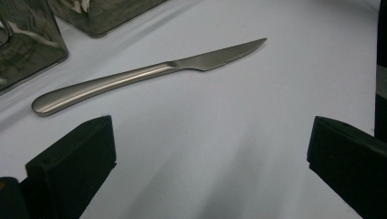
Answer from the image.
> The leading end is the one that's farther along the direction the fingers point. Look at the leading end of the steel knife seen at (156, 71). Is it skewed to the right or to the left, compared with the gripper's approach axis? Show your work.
Ends: right (267, 44); left (29, 103)
Axis, left to right (right, down, forward): x=0.88, y=-0.31, z=0.37
Fingers: x=0.00, y=-0.32, z=0.95
Result: To the right
